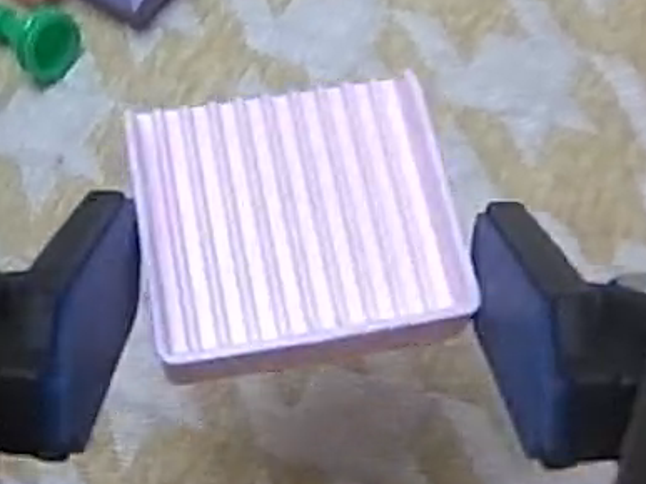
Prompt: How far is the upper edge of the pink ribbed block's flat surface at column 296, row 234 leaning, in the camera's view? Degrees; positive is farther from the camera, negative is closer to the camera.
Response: 30

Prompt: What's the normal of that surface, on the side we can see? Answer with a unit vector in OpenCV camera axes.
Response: [-0.01, -0.49, -0.87]

